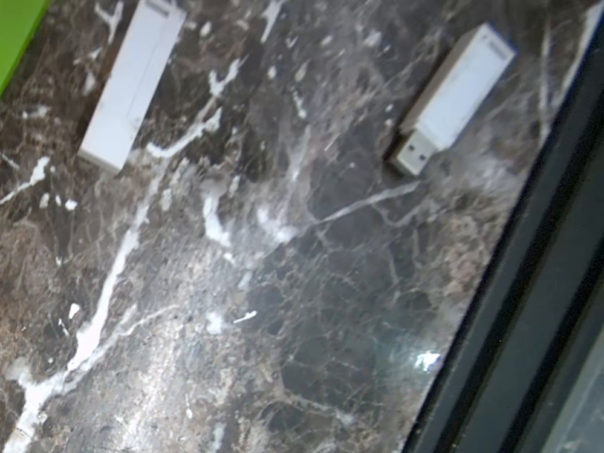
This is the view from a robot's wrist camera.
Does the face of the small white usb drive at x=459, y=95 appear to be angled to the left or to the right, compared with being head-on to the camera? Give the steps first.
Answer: Normal (right, down, forward): (0.60, -0.11, -0.80)
Result: to the right
